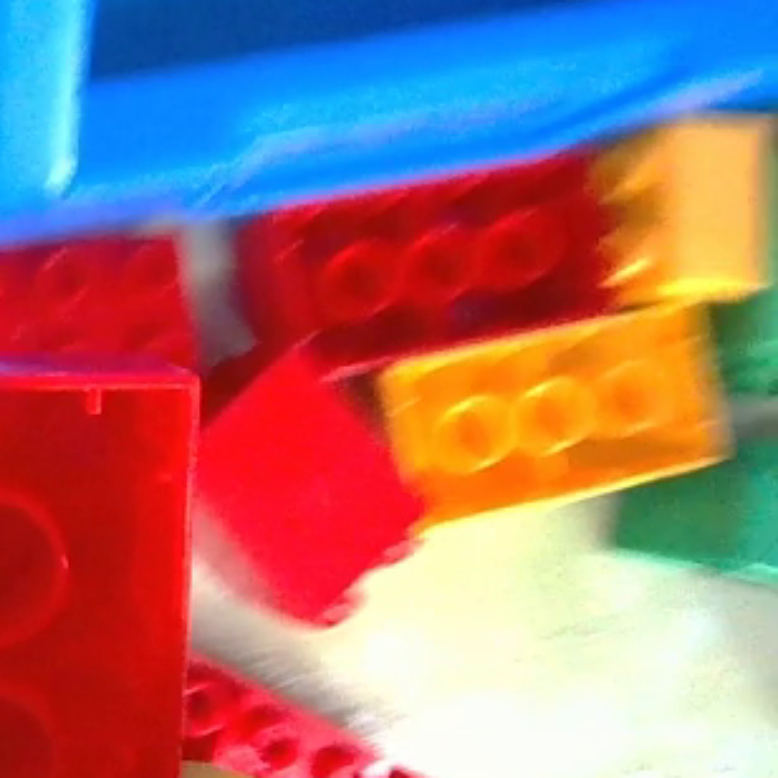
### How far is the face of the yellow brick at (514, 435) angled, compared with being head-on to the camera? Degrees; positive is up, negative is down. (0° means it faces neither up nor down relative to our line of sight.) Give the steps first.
Normal (right, down, forward): x=0.53, y=-0.05, z=-0.85
Result: 0

